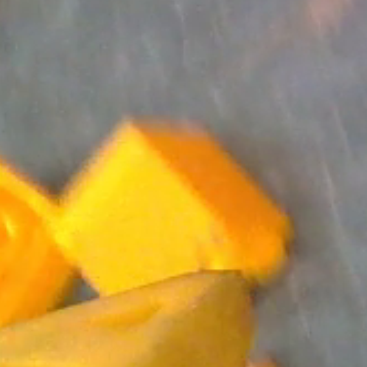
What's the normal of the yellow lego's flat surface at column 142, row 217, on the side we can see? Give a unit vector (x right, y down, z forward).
[-0.56, -0.02, -0.83]
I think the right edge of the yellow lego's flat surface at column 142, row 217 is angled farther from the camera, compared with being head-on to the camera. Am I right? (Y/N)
N
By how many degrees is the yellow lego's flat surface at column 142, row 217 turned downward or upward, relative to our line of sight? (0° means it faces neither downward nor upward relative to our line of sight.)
0 deg
